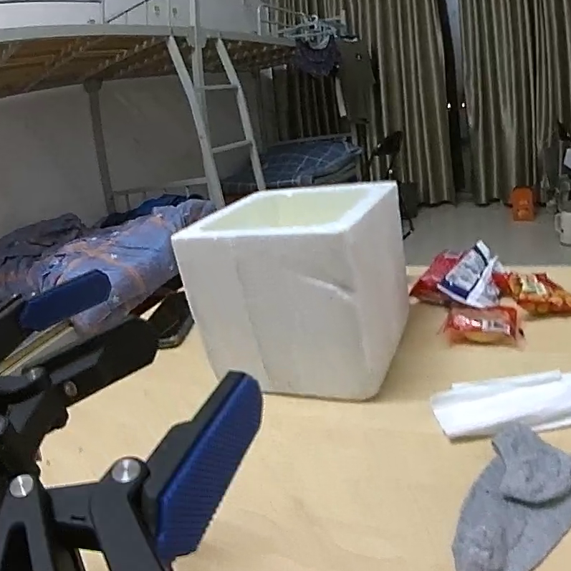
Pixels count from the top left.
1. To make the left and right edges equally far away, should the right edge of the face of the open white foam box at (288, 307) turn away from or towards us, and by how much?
turn it away from us by 28 degrees
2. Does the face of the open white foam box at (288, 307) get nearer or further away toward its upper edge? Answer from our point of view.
nearer
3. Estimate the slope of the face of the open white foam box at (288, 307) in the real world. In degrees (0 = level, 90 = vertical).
90 degrees
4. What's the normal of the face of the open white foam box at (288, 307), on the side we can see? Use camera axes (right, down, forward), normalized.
[-0.42, 0.42, -0.80]
